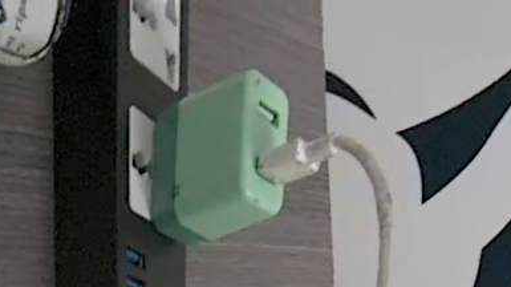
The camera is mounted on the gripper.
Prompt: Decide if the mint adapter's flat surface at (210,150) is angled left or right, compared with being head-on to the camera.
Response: left

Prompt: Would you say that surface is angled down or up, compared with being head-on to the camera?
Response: up

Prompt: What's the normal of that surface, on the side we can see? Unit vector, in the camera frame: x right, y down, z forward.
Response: x=-0.33, y=-0.40, z=-0.85

